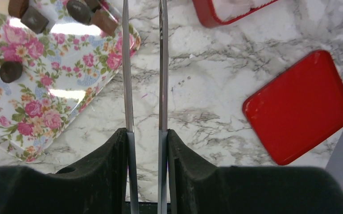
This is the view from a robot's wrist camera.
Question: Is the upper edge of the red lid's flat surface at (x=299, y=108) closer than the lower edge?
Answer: yes

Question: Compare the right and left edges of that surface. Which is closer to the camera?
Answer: the left edge

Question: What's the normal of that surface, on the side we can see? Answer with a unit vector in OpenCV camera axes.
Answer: [0.20, 0.29, -0.93]

